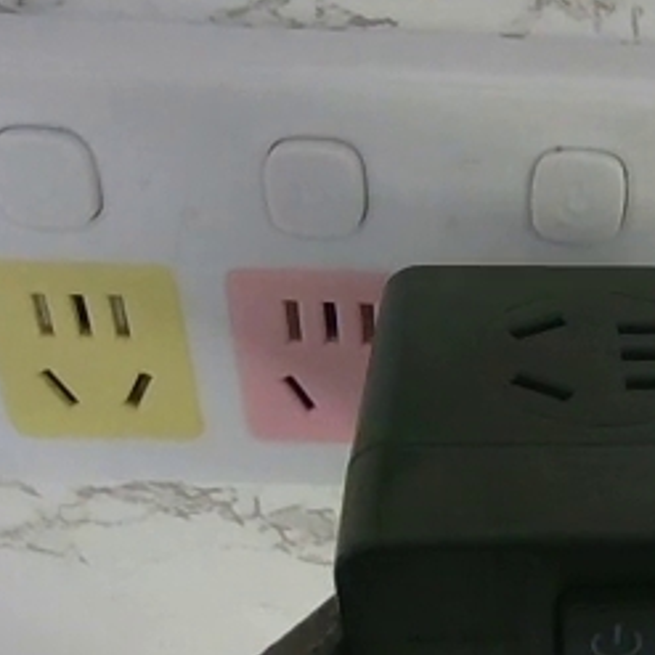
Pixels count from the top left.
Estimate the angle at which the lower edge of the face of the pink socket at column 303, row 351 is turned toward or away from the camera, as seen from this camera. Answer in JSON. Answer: {"direction": "away", "degrees": 29}
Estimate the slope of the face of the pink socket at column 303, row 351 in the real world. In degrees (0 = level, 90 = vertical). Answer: 1 deg.
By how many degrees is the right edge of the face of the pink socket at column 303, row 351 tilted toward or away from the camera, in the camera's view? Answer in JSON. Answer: {"direction": "toward", "degrees": 13}
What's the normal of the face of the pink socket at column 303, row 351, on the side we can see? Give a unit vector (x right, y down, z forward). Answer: (-0.19, 0.46, -0.87)
